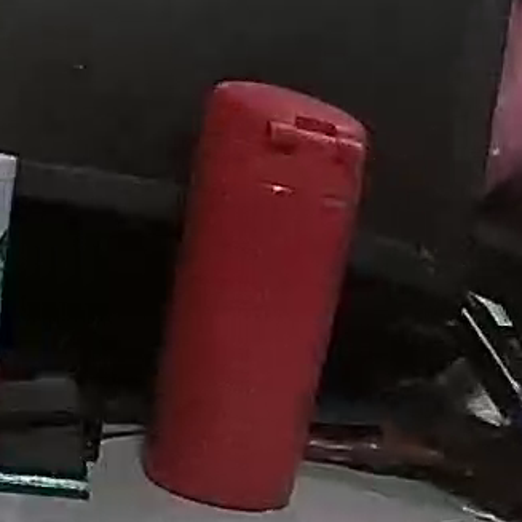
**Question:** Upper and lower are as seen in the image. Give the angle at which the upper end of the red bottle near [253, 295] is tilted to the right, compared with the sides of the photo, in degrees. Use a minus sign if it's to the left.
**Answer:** 9

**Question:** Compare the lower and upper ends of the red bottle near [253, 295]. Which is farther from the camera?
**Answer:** Lower

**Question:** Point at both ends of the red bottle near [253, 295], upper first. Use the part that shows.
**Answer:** [285, 87] and [218, 507]

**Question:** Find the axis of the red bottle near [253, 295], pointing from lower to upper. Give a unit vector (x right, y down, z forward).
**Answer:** [0.17, -0.98, -0.12]

